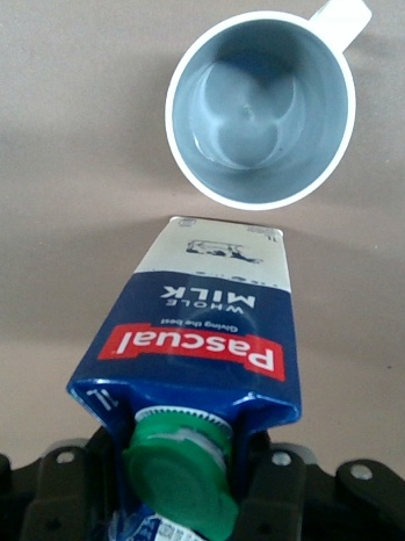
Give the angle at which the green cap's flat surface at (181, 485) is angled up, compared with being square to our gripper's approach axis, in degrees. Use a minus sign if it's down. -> -17
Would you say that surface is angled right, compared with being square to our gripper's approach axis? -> No.
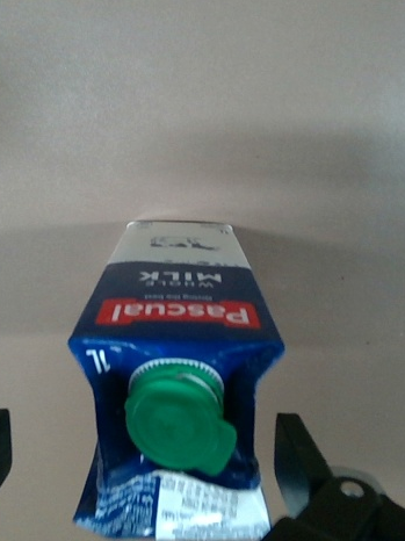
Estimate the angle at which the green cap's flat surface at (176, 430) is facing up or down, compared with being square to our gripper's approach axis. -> 4° down.
